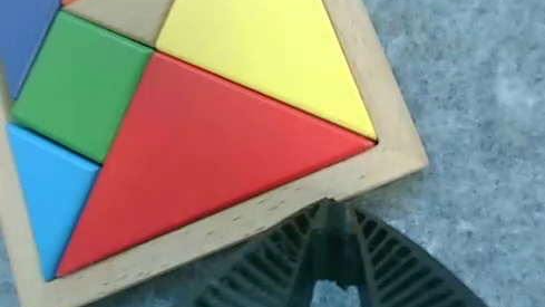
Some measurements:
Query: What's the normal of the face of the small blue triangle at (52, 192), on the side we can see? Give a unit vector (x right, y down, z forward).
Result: x=-0.35, y=-0.03, z=-0.94
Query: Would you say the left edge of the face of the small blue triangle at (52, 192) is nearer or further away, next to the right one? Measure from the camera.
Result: further away
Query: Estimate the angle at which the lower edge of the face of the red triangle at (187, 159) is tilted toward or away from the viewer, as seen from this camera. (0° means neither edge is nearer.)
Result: 0 degrees
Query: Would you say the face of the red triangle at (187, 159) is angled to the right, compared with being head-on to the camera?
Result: no
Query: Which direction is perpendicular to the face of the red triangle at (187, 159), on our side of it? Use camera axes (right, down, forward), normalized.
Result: x=-0.32, y=-0.01, z=-0.95
